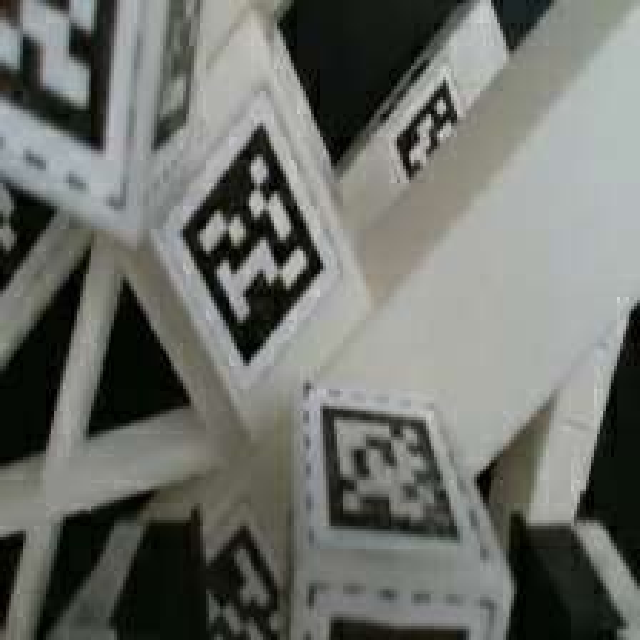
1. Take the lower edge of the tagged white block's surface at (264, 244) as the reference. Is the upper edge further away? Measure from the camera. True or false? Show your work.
Normal (right, down, forward): (0.06, 0.36, -0.93)
Result: False
